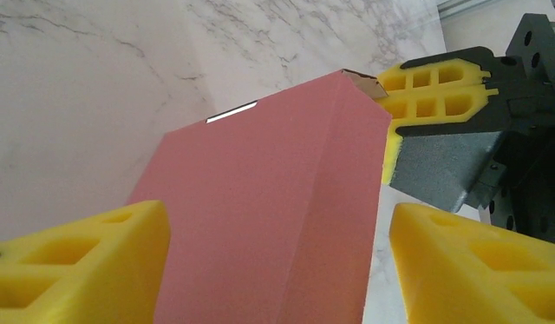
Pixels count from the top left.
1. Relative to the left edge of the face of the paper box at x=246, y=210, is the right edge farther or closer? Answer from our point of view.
closer
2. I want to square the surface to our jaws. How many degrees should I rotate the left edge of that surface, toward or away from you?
turn it toward me by 40°
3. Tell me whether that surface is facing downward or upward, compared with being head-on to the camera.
up
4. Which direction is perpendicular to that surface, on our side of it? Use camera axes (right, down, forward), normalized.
x=-0.64, y=-0.50, z=-0.59
